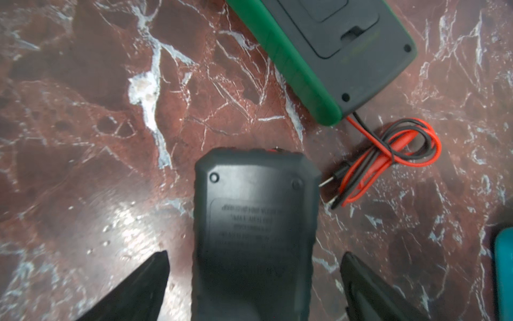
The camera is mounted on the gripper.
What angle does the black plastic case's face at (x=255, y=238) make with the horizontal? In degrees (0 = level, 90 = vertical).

10 degrees

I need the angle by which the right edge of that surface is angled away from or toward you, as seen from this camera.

0 degrees

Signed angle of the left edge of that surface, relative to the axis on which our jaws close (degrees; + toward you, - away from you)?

-1

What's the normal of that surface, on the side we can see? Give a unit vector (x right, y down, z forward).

x=0.00, y=-0.05, z=-1.00

